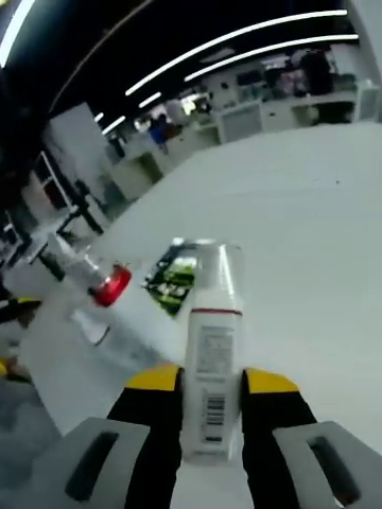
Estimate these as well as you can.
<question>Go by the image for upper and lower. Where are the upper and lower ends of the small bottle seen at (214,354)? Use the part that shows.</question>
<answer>(220,243) and (208,463)</answer>
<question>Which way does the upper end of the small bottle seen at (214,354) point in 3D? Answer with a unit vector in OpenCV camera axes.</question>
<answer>(0.10, -0.86, 0.50)</answer>
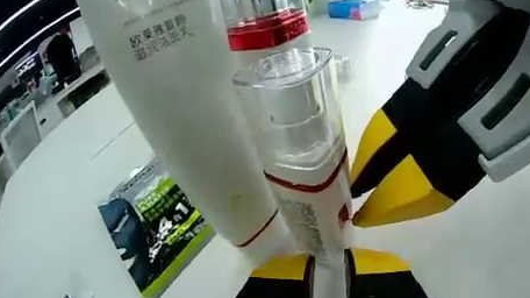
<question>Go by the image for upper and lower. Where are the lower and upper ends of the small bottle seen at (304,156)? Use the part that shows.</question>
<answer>(327,260) and (283,50)</answer>
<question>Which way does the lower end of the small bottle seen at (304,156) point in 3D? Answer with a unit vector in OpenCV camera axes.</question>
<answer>(0.25, 0.81, 0.54)</answer>
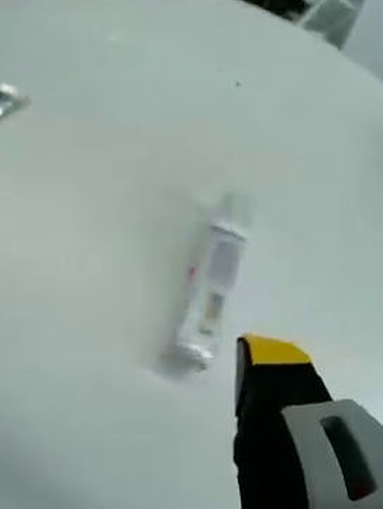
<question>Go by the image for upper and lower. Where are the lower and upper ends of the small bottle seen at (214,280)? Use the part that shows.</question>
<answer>(186,362) and (234,195)</answer>
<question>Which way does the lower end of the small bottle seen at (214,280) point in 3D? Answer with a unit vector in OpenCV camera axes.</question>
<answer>(-0.26, 0.83, -0.50)</answer>
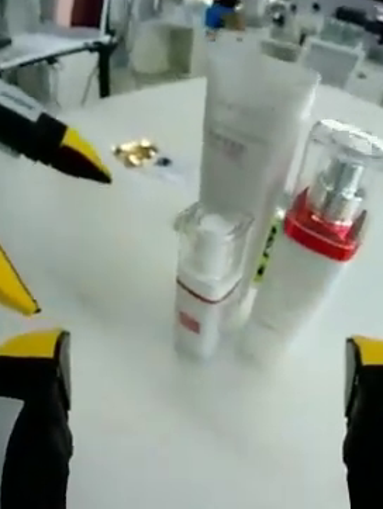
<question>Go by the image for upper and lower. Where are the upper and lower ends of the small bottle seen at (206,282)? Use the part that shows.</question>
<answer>(217,207) and (194,357)</answer>
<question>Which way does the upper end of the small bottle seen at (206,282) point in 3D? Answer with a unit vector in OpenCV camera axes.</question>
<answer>(0.08, -0.77, -0.63)</answer>
